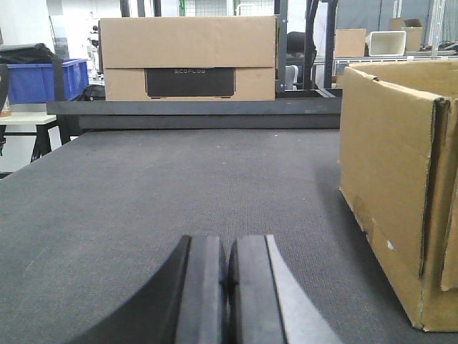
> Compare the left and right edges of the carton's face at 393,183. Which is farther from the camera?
left
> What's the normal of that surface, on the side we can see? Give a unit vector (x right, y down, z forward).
(-0.99, 0.05, 0.11)
